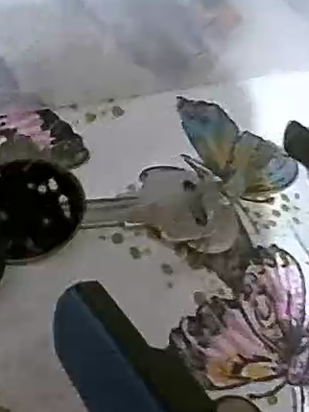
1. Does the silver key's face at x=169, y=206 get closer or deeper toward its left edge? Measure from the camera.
closer
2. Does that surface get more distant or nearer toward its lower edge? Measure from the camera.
nearer
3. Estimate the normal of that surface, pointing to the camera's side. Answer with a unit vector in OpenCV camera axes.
(0.47, -0.49, -0.73)
